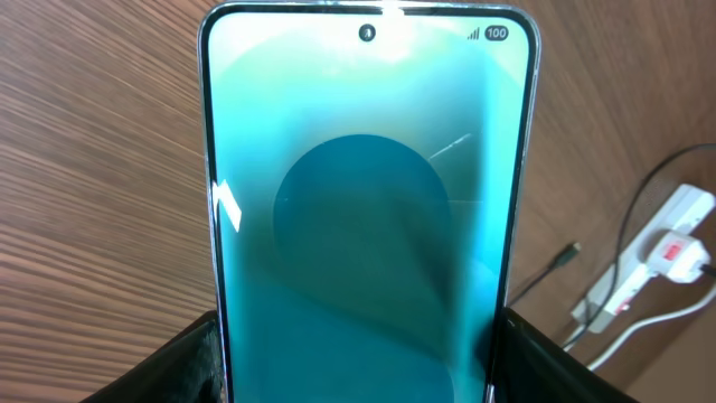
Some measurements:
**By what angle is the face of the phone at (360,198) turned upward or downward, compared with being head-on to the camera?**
12° down

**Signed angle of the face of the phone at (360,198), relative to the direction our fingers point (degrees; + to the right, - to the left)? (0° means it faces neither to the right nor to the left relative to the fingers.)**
2

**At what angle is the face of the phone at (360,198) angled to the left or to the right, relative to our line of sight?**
3° right

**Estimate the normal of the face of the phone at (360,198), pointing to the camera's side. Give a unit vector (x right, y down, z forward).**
(0.04, 0.22, -0.97)

